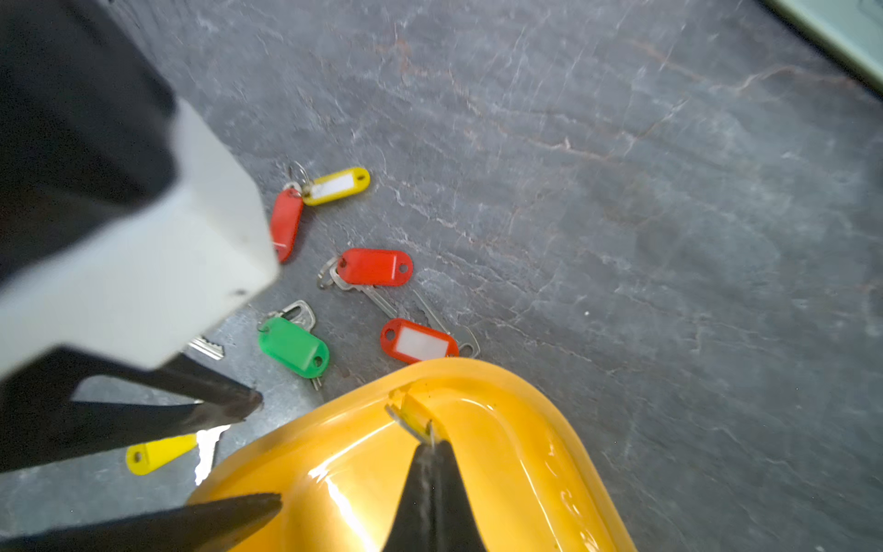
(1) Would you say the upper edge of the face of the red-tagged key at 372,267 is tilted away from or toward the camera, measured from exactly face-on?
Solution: Away.
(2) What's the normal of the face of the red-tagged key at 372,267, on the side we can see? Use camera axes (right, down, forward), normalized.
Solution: (-0.03, -0.28, -0.96)
